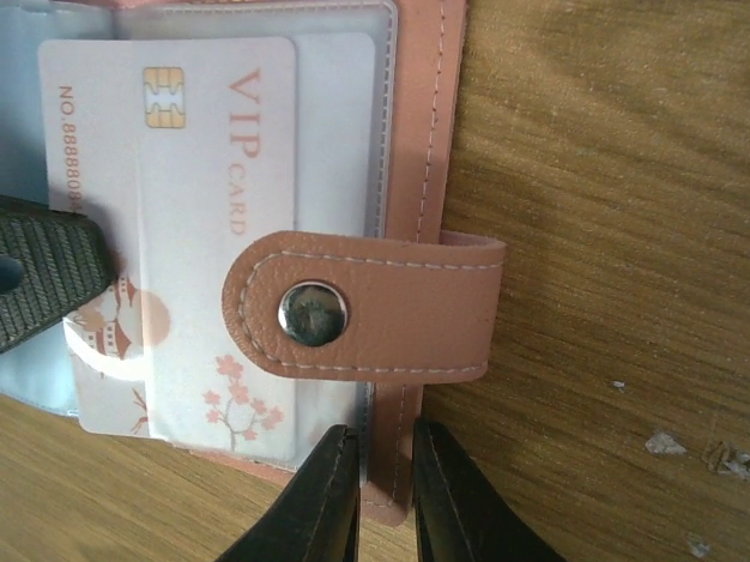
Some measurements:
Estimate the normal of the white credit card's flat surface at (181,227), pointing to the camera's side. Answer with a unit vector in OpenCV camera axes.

x=-0.24, y=0.20, z=-0.95

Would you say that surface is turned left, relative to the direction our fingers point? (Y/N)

Y

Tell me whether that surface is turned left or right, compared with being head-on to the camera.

left

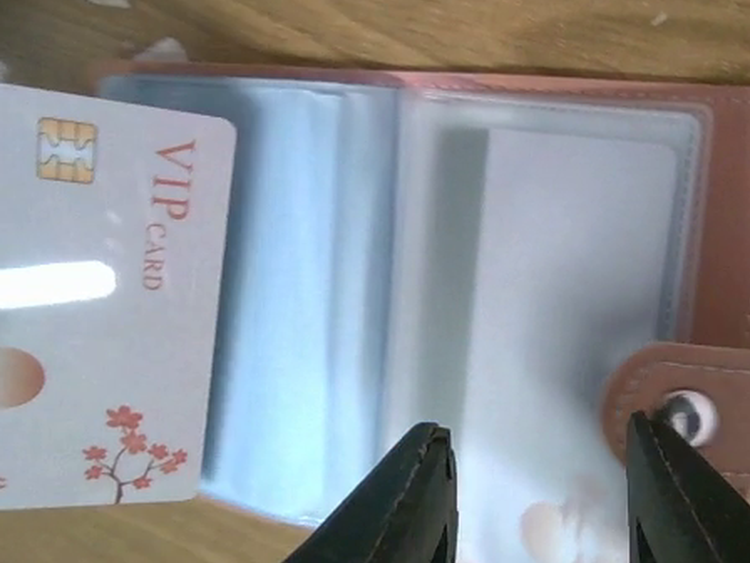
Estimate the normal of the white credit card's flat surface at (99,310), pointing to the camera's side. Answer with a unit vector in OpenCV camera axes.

x=0.26, y=0.34, z=-0.90

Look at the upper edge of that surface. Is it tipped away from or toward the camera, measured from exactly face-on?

toward the camera

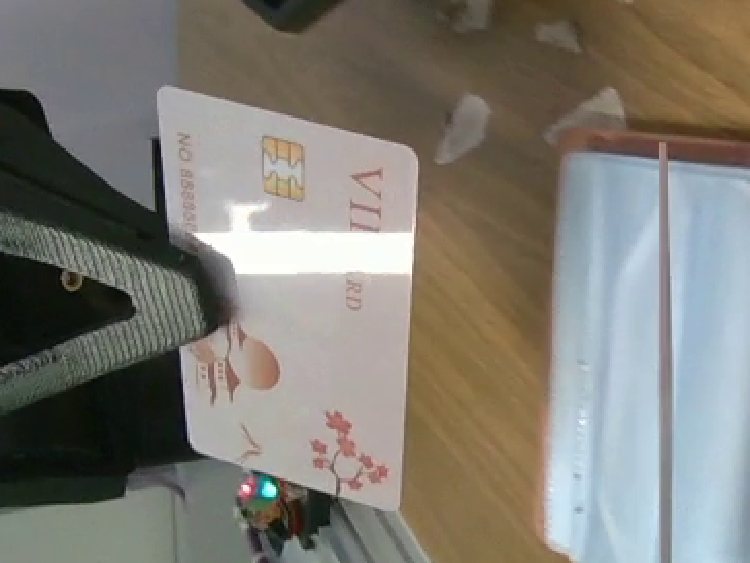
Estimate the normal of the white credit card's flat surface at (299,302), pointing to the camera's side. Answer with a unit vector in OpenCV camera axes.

x=-0.53, y=0.33, z=-0.78

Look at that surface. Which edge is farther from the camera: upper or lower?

the lower edge

